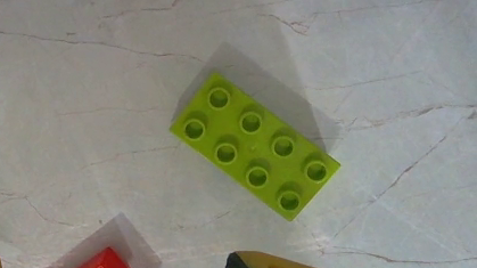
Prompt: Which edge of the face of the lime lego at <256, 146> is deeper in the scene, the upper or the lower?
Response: the lower edge

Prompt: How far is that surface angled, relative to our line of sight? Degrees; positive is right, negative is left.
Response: 7

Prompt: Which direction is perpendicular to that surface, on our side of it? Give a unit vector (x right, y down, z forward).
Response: (0.09, 0.20, -0.98)

